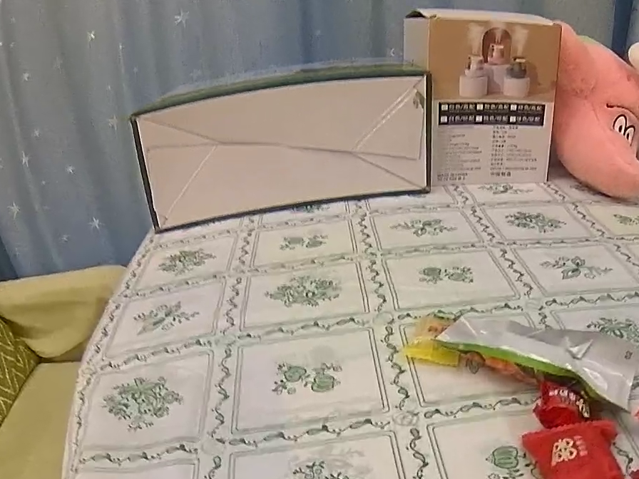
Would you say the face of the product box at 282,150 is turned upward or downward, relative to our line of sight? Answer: Down.
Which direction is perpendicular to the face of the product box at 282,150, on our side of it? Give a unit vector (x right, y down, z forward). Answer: [0.04, 0.34, -0.94]
